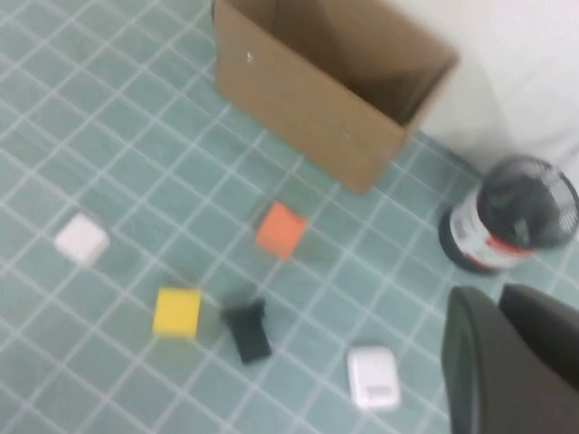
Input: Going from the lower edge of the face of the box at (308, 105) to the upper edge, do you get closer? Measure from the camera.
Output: yep
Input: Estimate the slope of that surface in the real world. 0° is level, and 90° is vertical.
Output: 86°
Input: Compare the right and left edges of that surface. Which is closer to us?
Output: right
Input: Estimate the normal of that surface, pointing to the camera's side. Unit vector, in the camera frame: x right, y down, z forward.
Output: (-0.58, 0.73, -0.36)
